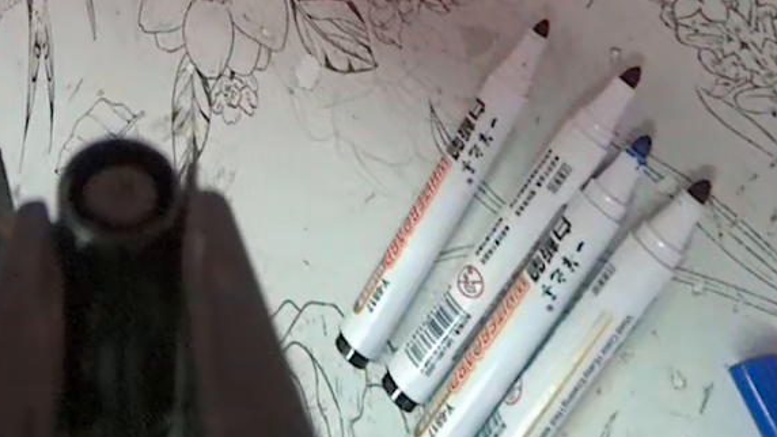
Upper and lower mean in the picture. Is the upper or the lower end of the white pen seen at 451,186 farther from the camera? lower
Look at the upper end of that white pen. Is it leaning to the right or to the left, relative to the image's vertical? right
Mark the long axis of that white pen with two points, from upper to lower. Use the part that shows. 547,20 and 349,362
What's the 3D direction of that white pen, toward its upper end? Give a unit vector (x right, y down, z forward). [0.55, -0.79, -0.27]
